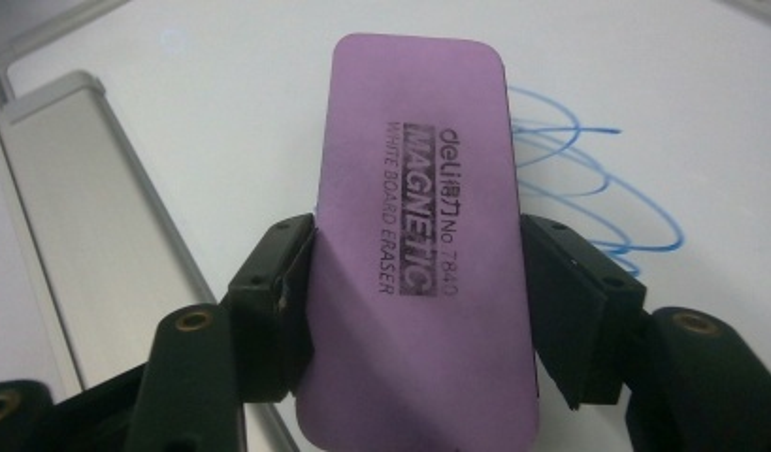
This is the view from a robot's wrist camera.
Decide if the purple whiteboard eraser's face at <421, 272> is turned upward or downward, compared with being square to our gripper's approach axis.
Up.
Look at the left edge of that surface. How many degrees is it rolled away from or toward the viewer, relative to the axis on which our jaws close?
1° away.
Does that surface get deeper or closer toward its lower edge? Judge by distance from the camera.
Closer.
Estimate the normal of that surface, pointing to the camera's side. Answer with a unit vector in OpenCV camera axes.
(0.02, -0.32, -0.95)
